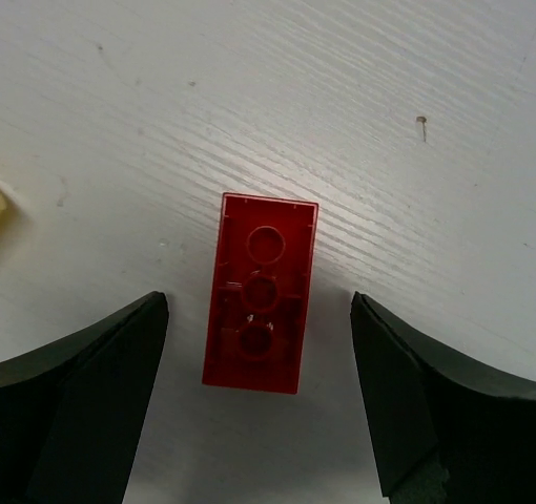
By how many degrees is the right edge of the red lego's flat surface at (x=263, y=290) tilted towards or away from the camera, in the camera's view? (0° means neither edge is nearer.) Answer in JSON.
{"direction": "towards", "degrees": 3}
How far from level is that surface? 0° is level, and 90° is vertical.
3 deg
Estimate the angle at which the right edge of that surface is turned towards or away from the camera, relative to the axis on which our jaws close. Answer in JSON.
{"direction": "towards", "degrees": 1}
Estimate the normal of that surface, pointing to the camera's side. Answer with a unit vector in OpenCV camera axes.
[-0.03, 0.04, -1.00]
